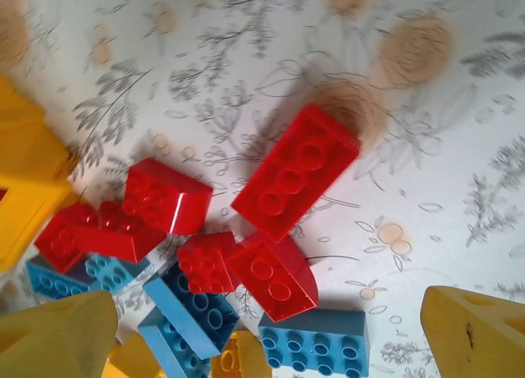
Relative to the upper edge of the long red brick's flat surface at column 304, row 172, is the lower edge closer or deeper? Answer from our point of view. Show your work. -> Normal (right, down, forward): x=-0.37, y=0.34, z=-0.87
Result: deeper
